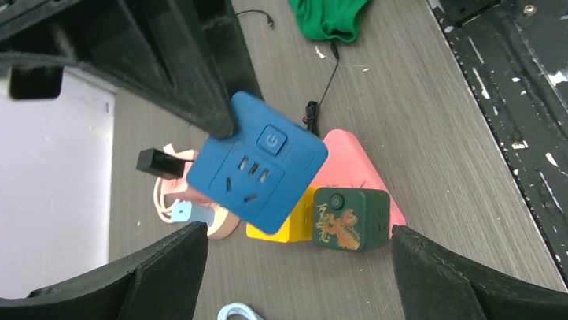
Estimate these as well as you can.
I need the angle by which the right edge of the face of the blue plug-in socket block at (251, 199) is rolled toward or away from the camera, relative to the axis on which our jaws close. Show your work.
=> Normal (right, down, forward): (-0.05, 0.12, -0.99)
Line between the fingertips: (1.00, 0.00, -0.06)
Result: 0°
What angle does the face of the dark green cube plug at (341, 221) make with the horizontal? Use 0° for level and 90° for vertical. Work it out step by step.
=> Normal (right, down, forward): (-0.63, -0.12, -0.76)
Up: (-0.60, -0.31, -0.74)
Result: 11°
